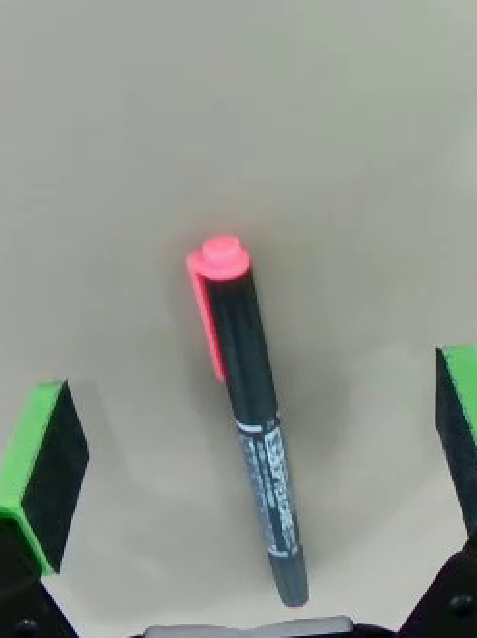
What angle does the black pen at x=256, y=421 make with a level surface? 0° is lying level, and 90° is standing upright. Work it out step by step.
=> Ends: upper x=214, y=237; lower x=300, y=605
Axis, lower to upper (right, down, forward): (-0.18, -0.80, -0.57)
Up: (0.08, 0.56, -0.82)
Result: 1°
